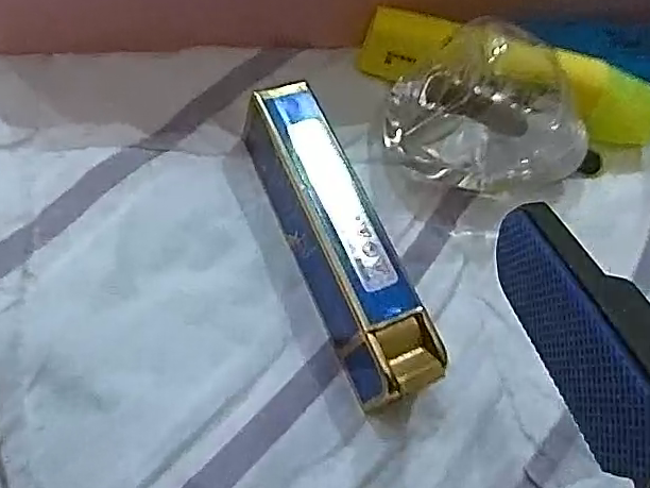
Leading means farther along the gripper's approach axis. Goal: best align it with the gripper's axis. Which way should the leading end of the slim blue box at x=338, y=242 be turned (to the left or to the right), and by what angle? Turn it 23 degrees right
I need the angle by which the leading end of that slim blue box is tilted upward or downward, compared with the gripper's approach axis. 34 degrees up
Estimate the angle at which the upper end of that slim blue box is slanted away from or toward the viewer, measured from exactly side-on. 17 degrees away
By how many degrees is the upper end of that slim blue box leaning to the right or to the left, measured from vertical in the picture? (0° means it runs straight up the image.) 25 degrees left
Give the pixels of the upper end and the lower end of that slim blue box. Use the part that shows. x=265, y=87 and x=409, y=395
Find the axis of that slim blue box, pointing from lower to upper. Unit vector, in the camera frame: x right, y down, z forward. x=-0.40, y=-0.87, z=0.28
